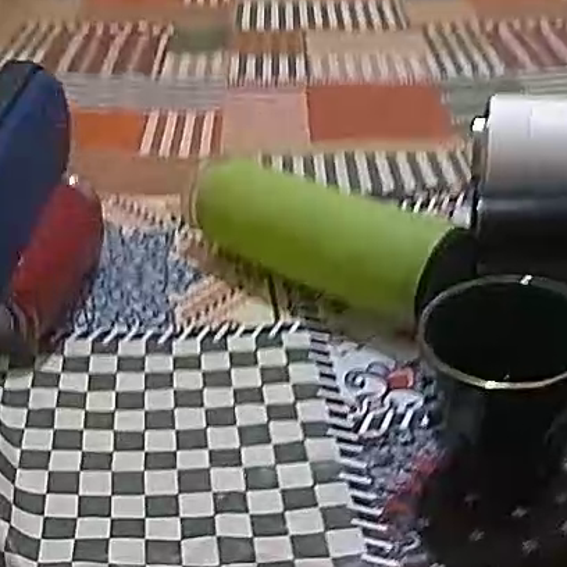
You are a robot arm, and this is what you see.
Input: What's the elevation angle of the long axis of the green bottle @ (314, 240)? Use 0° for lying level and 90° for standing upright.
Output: 1°
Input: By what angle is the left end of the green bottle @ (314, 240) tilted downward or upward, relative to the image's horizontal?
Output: 22° up
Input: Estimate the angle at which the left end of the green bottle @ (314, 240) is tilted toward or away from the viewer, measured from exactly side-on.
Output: 34° away
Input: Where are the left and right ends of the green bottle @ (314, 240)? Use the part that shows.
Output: (194, 187) and (437, 287)
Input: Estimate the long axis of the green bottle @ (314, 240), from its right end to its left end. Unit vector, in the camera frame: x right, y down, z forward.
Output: x=-0.75, y=-0.36, z=0.56
